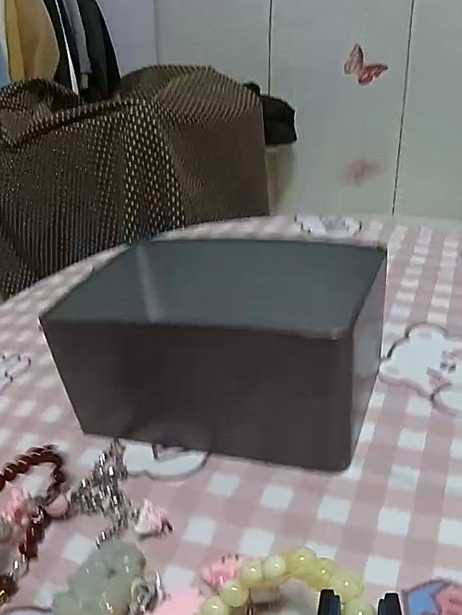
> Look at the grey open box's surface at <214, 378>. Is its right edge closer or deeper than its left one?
closer
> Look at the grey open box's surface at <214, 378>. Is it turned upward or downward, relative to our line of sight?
down
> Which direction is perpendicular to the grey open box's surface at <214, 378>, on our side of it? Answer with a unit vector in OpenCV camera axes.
[-0.38, 0.46, -0.80]
